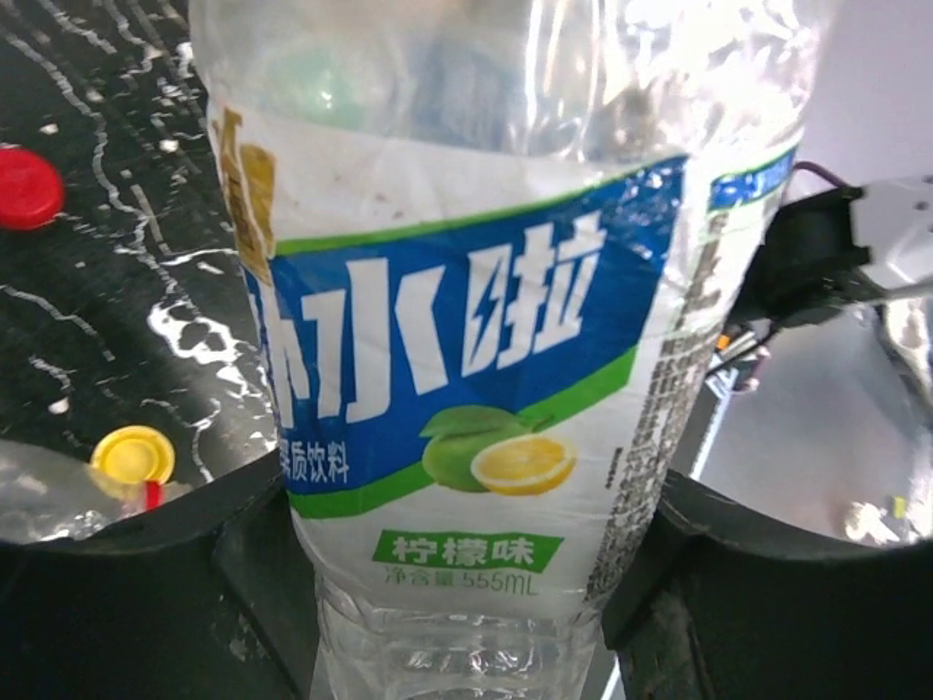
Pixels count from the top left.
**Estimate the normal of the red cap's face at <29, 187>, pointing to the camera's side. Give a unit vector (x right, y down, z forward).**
(0.58, -0.14, -0.80)

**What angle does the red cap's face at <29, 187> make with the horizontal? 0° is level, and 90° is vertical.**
2°

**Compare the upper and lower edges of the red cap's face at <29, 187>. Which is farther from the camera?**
the upper edge

